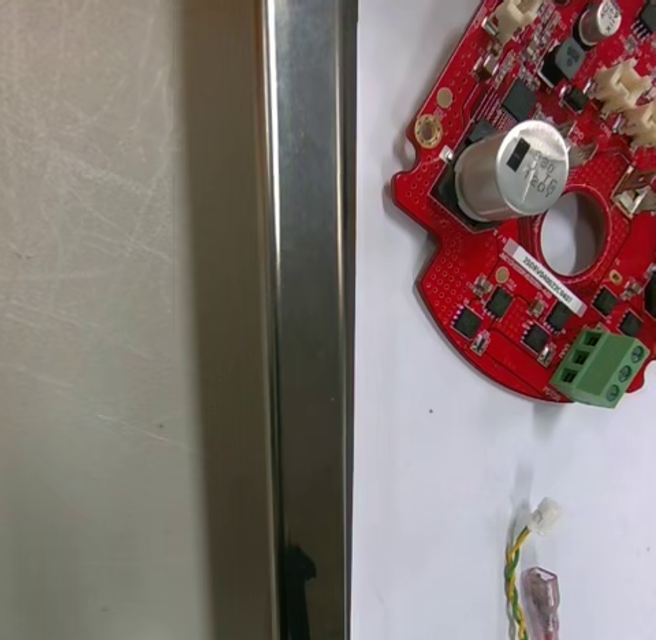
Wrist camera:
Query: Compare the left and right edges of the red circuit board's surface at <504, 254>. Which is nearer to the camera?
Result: The left edge.
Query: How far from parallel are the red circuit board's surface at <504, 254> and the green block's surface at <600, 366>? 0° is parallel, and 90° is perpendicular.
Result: 64 deg.
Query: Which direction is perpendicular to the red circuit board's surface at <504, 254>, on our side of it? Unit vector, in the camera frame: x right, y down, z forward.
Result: x=0.23, y=0.02, z=-0.97
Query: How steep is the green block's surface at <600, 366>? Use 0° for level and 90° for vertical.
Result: 72 deg.
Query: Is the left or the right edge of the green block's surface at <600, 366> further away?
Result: The left edge.
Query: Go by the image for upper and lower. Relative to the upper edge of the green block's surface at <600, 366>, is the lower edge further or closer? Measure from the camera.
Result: Closer.
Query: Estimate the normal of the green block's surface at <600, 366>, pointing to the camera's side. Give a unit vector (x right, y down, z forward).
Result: x=-0.65, y=-0.44, z=-0.62
